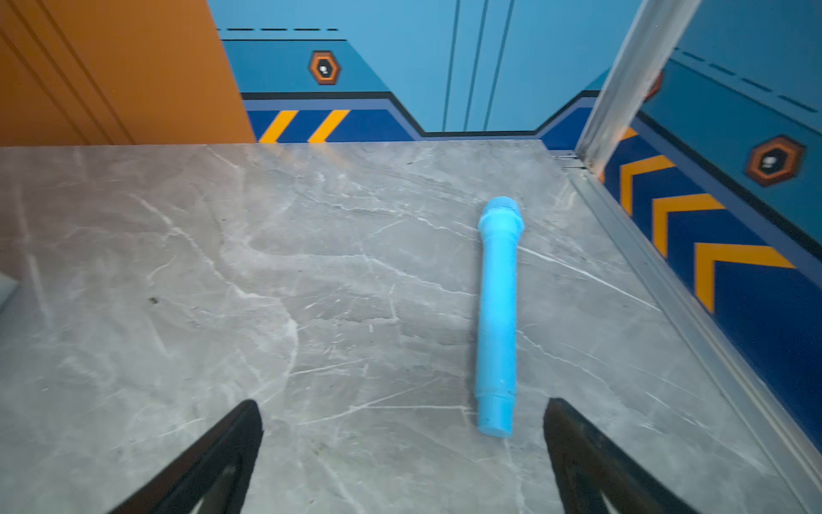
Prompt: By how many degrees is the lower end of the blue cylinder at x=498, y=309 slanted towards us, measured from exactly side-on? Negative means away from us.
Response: 34

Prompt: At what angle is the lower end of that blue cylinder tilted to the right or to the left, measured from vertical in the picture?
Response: 2 degrees left

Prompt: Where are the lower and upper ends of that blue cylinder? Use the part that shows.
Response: x=493, y=436 and x=502, y=196

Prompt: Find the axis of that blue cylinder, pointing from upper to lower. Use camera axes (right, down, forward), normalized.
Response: x=-0.22, y=0.78, z=-0.59

